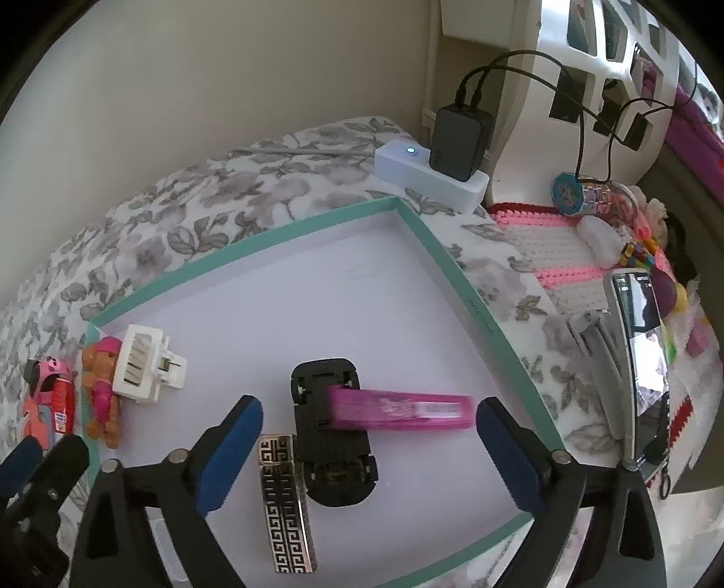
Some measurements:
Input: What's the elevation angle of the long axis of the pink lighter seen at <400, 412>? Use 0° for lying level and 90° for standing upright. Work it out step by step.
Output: Ends: right <474, 411>; left <326, 408>
Axis, left to right (right, down, forward): x=0.95, y=0.17, z=0.26
Up: x=-0.02, y=-0.57, z=-0.82
Result: 19 degrees
